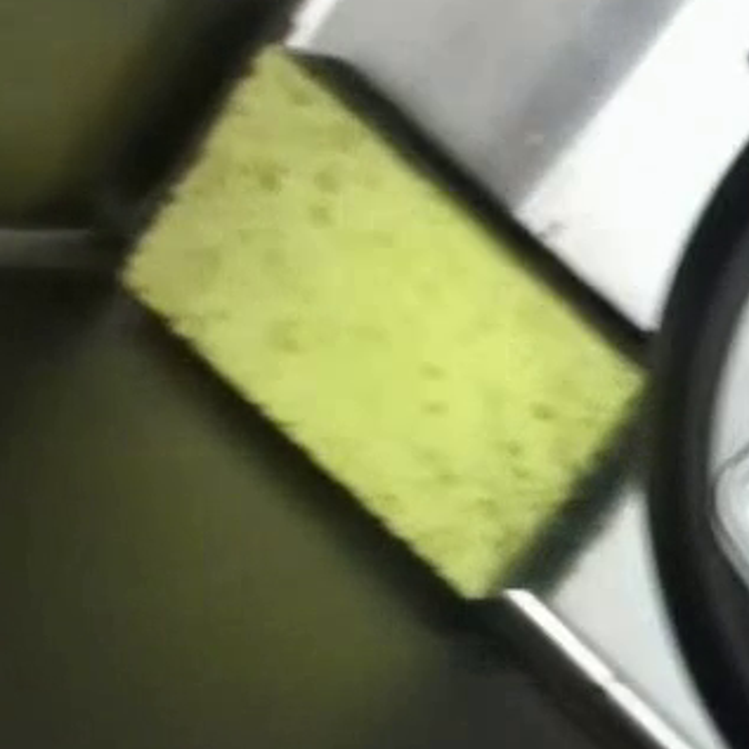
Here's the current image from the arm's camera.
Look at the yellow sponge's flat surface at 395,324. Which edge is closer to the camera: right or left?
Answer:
the right edge
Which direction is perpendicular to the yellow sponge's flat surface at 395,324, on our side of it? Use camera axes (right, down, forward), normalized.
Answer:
x=-0.60, y=0.00, z=-0.80
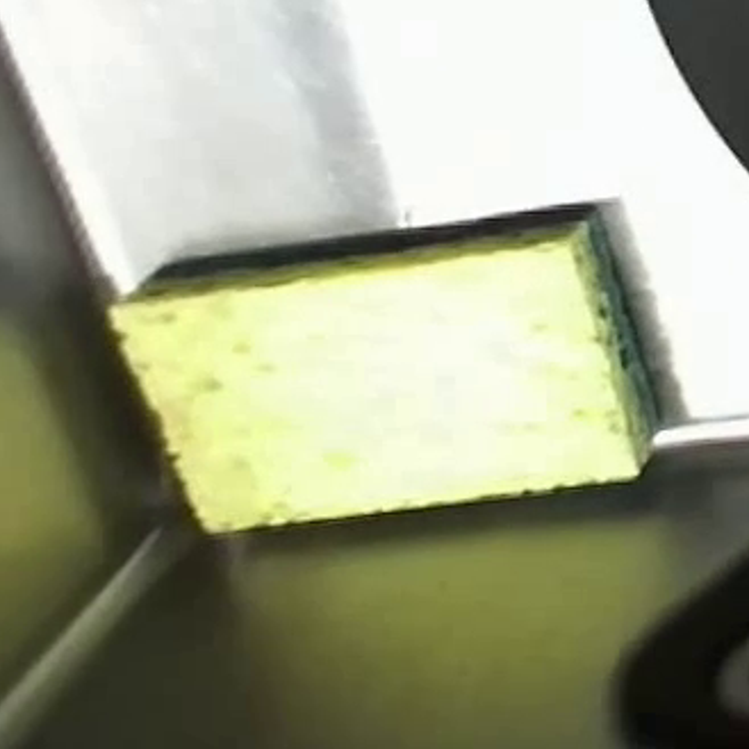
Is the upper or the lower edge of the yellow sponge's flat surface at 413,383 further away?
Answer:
the lower edge
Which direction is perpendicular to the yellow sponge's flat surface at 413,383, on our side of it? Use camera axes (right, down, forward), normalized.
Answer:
x=-0.42, y=0.50, z=-0.76
